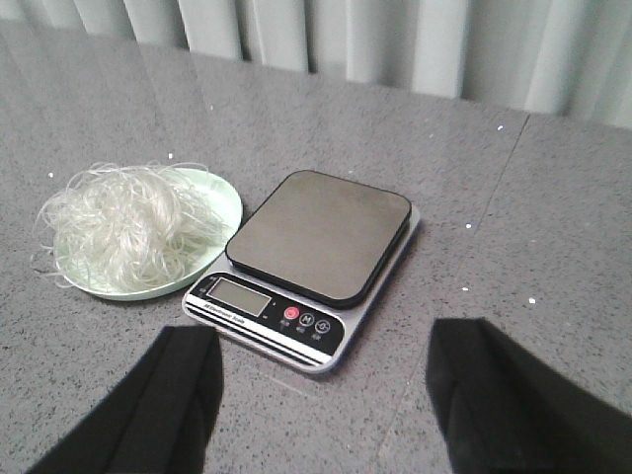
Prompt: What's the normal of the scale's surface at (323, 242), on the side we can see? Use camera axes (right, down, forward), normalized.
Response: (-0.08, -0.70, -0.71)

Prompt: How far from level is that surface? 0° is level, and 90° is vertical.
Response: 1 degree.

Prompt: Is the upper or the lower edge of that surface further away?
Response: The upper edge.

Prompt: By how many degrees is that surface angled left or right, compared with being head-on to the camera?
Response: Left by 6 degrees.

